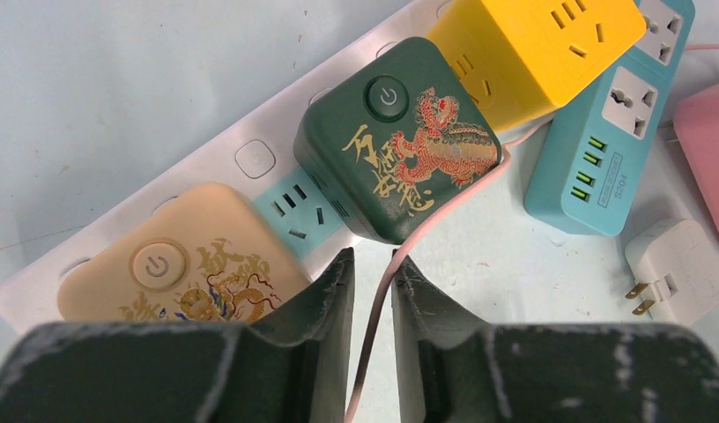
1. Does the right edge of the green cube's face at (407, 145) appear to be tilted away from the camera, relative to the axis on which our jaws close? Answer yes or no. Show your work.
Normal (right, down, forward): [0.22, -0.02, -0.98]
Line between the fingertips: [1.00, -0.01, -0.05]
Result: yes
